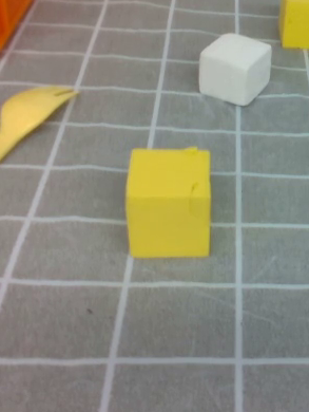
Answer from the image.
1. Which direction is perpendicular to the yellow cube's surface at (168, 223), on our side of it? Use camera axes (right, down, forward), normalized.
x=-0.05, y=0.64, z=-0.77
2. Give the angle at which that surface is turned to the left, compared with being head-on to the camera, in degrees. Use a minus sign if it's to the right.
2
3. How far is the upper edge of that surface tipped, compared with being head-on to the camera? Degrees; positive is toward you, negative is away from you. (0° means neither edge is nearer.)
41
